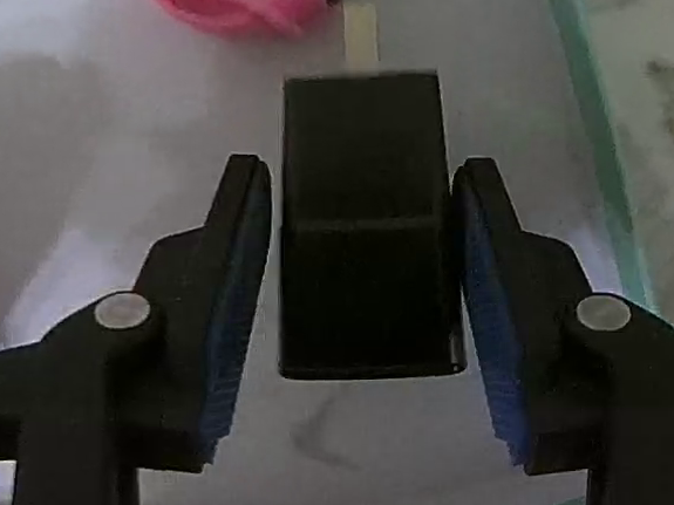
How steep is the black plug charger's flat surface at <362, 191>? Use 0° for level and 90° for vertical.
19 degrees
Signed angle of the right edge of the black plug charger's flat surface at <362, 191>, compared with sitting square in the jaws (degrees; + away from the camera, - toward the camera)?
-3
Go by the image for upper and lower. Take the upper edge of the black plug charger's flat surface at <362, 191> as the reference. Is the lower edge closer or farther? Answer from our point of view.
closer
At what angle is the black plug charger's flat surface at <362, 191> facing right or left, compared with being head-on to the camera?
left by 2 degrees
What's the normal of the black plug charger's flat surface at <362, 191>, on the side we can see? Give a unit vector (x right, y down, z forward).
x=-0.06, y=-0.20, z=-0.98
